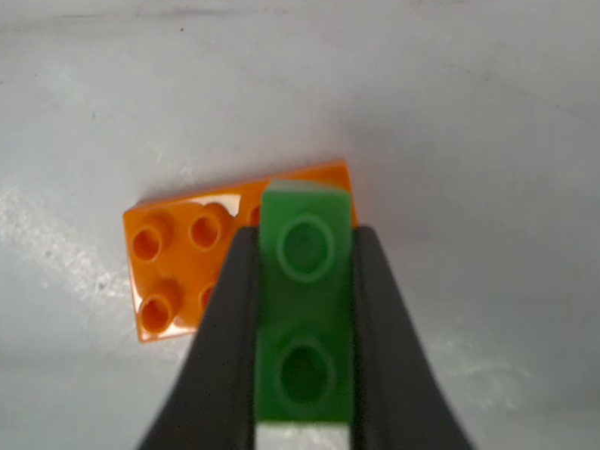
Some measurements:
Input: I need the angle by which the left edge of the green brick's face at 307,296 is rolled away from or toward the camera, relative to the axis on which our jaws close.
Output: 3 deg away.
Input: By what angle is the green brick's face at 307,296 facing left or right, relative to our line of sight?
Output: 3 deg left.
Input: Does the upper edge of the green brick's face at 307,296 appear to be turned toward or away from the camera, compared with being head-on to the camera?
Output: Toward.
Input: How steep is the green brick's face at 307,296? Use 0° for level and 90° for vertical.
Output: 9 deg.
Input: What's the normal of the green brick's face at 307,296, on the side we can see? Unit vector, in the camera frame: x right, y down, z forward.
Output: [-0.07, 0.09, -0.99]
